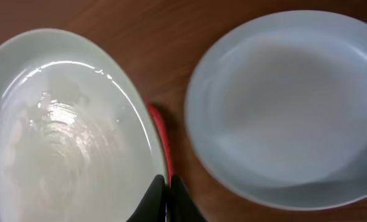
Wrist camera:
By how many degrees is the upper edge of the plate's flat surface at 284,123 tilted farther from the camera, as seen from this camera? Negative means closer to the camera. 6
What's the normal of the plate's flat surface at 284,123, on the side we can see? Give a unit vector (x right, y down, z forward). x=-0.39, y=-0.16, z=-0.91
